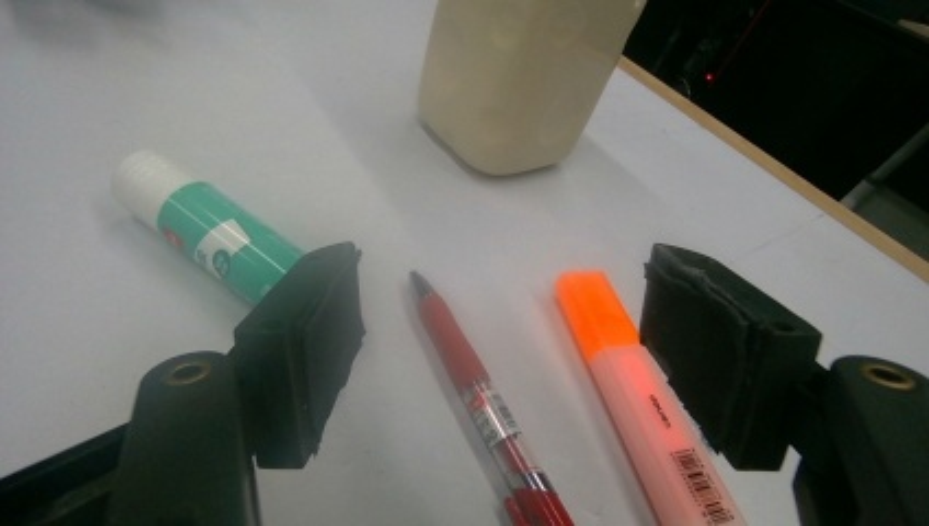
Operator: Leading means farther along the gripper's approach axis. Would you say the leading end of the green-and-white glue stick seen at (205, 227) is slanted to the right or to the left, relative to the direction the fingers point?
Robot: Left.
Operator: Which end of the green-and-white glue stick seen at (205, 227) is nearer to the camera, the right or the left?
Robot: Right.
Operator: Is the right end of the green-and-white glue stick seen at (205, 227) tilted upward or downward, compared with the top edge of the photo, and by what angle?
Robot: 37° down.
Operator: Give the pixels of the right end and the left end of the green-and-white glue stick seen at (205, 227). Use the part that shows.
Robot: (278, 282) and (121, 165)
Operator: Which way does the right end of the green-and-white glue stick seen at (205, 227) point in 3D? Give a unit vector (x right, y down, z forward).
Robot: x=0.82, y=0.53, z=-0.22
